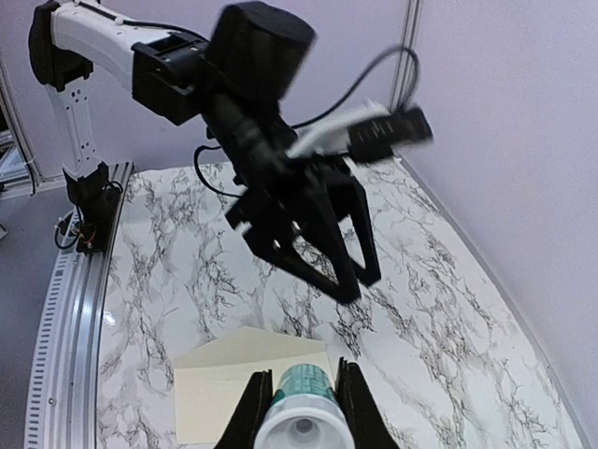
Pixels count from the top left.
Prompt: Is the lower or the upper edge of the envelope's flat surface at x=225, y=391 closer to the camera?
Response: lower

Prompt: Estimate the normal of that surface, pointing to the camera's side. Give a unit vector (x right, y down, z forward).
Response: (0.08, -0.71, -0.70)

